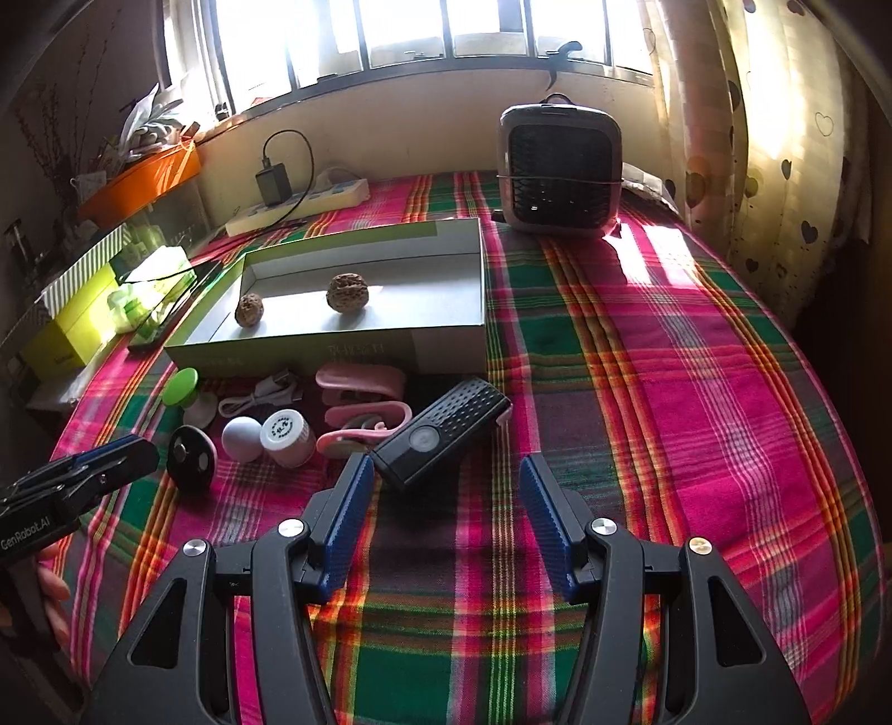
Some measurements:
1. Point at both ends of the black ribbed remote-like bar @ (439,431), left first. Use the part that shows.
(380,476) and (497,384)
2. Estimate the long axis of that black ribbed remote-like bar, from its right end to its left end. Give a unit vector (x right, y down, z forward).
[-0.75, 0.53, -0.40]
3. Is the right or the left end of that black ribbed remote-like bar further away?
the right end
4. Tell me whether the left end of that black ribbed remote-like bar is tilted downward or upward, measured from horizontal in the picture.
downward
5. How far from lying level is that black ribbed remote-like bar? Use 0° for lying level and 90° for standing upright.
1 degree
